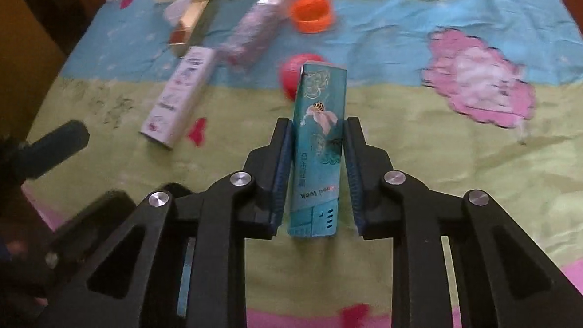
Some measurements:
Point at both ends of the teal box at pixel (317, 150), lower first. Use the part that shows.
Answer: (309, 237) and (325, 63)
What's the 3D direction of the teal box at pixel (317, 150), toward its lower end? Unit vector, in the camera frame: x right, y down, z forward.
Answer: [-0.10, 0.99, 0.09]
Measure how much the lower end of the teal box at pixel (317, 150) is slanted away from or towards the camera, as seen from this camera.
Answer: Away by 2 deg.
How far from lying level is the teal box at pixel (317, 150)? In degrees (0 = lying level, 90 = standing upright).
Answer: 22 deg.
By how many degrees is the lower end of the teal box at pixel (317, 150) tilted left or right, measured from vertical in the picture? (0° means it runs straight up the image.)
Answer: Left by 5 deg.
